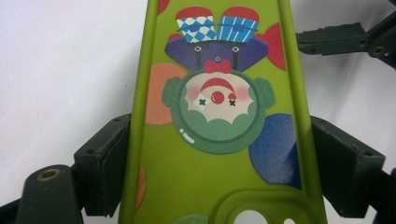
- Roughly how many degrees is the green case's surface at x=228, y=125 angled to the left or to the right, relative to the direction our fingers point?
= left by 3 deg
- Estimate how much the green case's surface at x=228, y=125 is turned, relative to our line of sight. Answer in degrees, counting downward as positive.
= -14
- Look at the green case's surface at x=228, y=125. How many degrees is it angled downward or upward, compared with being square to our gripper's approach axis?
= up by 36 deg
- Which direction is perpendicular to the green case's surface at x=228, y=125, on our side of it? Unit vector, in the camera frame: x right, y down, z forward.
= x=-0.04, y=-0.31, z=-0.95
